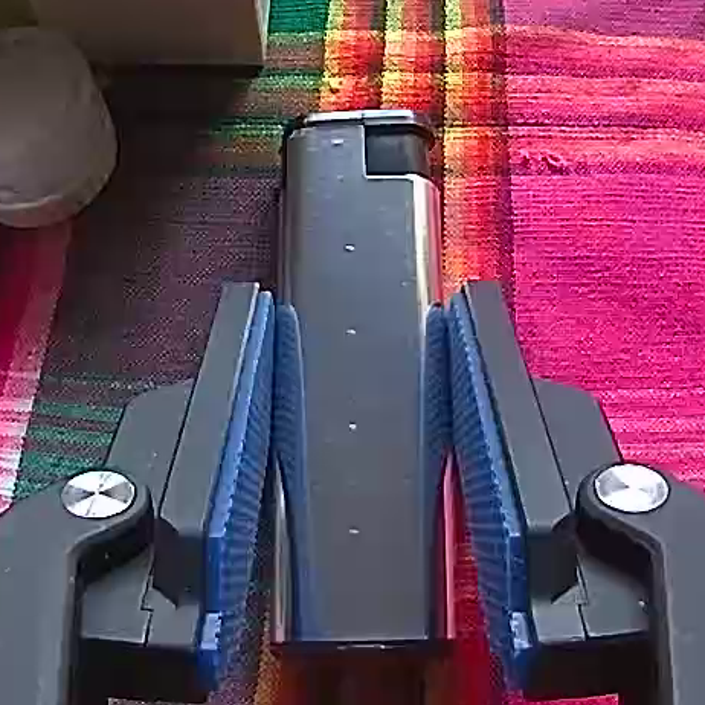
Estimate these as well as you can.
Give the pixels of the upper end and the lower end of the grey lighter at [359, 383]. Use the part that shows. [358, 110] and [360, 652]
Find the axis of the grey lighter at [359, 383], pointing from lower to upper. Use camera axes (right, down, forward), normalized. [0.00, -0.94, 0.35]
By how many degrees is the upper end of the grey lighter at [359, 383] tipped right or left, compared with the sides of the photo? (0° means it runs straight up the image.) 0 degrees.
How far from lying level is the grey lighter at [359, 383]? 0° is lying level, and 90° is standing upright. 1 degree.
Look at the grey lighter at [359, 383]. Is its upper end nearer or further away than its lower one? Further away.
